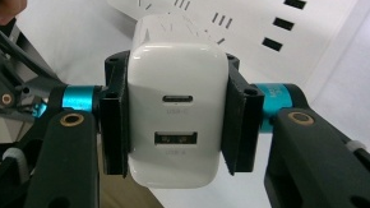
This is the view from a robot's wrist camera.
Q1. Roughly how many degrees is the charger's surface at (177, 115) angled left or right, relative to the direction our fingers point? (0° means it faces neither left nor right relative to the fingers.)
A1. 1 deg left

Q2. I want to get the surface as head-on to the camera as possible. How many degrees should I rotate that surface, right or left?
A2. turn it 7 deg left

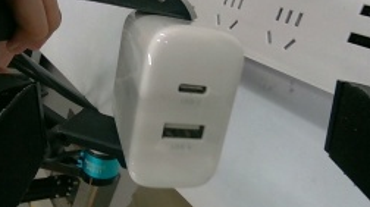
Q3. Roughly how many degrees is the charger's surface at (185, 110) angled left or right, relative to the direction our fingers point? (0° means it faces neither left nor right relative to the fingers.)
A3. 6 deg right

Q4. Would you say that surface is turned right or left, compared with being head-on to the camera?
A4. right

